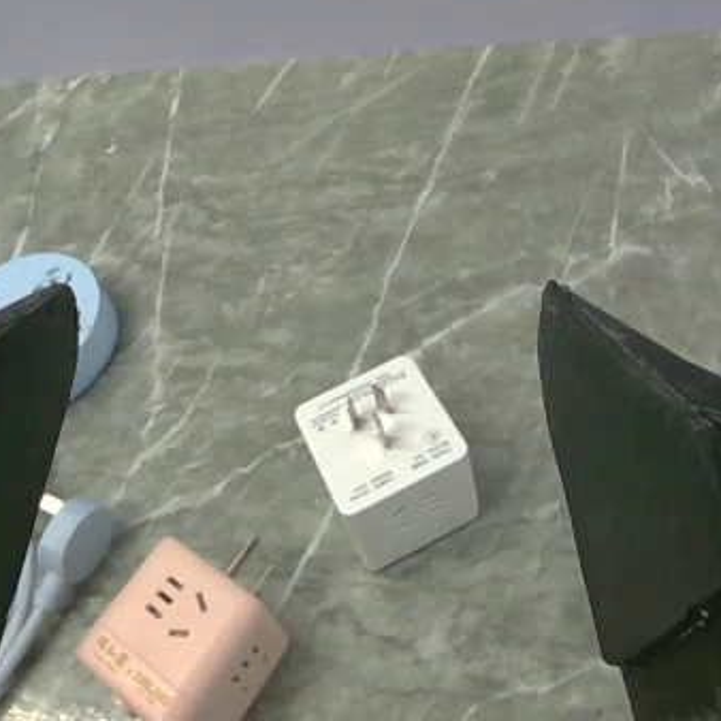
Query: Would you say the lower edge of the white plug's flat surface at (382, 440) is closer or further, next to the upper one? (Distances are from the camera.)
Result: closer
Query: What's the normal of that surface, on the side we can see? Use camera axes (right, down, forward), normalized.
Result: x=-0.18, y=-0.57, z=-0.80
